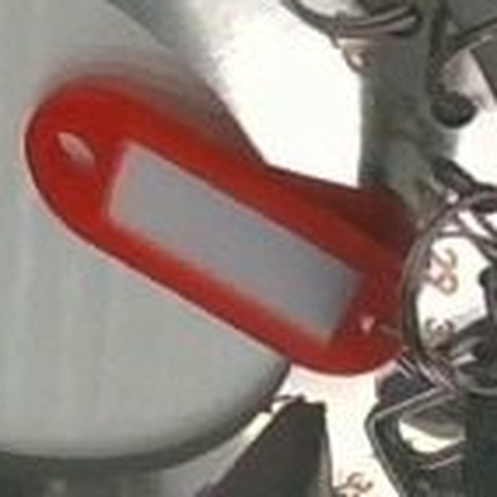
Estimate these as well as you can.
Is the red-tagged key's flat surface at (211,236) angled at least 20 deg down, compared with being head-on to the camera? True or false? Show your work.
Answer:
Normal (right, down, forward): [-0.28, 0.53, -0.81]
Result: True
